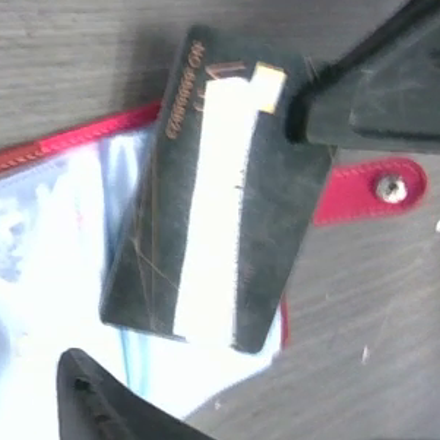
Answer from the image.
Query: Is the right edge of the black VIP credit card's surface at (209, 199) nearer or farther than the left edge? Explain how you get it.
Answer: Normal (right, down, forward): [0.40, 0.09, -0.91]
Result: farther
